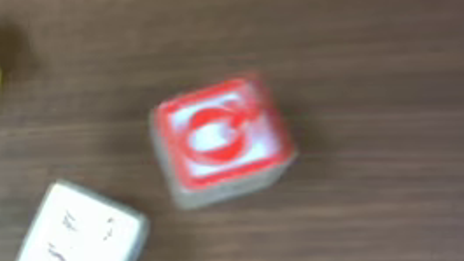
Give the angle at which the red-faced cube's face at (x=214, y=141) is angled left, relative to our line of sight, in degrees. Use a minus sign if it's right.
-4
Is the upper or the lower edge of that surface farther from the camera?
upper
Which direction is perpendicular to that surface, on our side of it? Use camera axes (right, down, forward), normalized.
[0.09, -0.28, -0.95]
